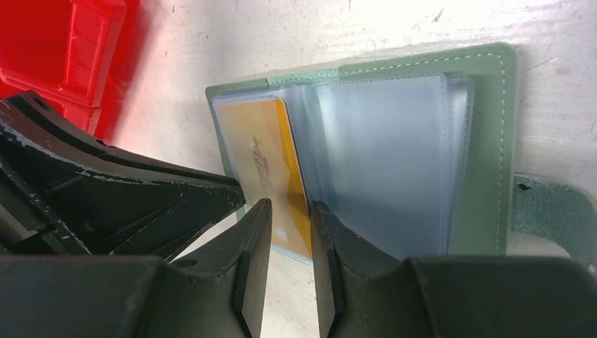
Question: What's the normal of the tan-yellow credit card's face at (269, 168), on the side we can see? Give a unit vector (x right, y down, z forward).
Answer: [-0.68, 0.37, -0.63]

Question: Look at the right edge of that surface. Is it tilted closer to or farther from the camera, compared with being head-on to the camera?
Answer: closer to the camera

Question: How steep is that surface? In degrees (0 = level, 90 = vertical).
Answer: 6°

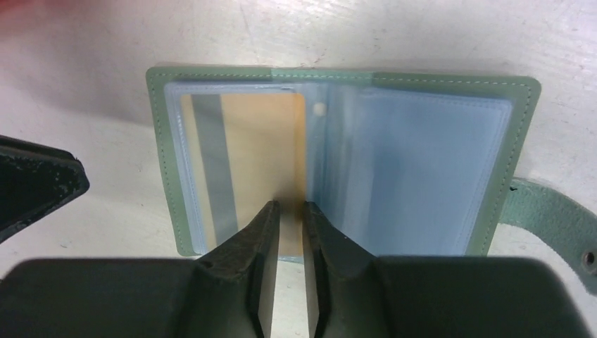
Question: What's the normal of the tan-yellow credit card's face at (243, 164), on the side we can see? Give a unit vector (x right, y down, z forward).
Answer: [-0.12, 0.41, -0.90]

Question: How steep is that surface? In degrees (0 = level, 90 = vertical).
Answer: 3°

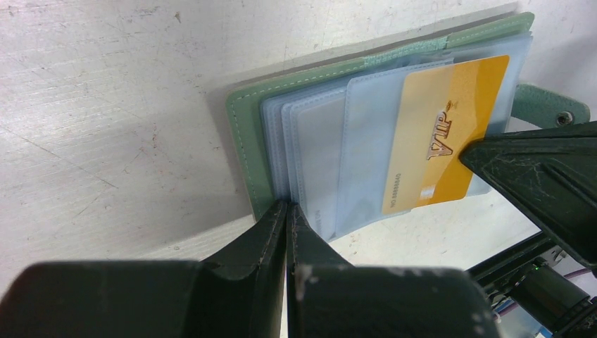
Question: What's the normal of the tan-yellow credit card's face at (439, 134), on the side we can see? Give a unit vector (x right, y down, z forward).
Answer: [0.26, 0.56, -0.78]

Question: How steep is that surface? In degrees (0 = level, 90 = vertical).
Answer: 10°

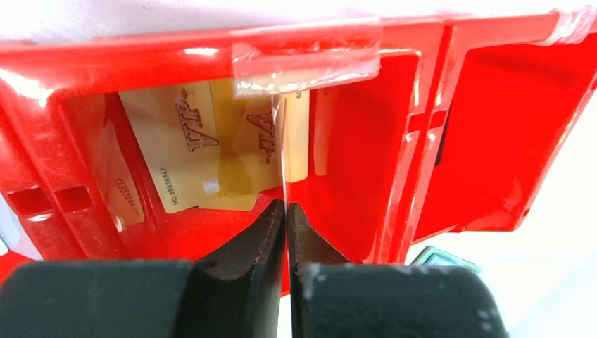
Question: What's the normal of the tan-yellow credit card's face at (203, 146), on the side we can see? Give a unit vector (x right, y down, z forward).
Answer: [0.39, 0.48, -0.79]

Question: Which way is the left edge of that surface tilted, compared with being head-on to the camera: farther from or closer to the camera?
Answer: closer to the camera

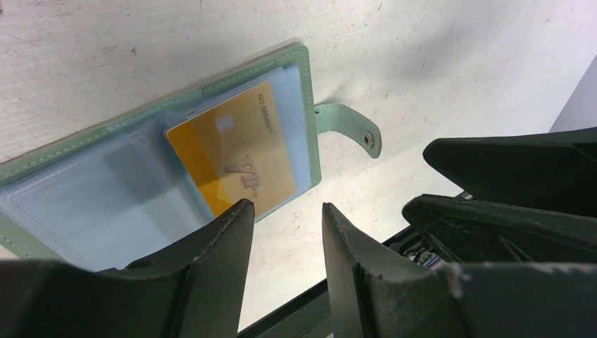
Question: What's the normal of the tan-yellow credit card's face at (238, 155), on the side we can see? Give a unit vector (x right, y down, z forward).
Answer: [0.61, 0.51, -0.61]

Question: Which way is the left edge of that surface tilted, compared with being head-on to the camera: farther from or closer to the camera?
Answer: closer to the camera

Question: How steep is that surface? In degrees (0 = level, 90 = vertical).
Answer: 5°

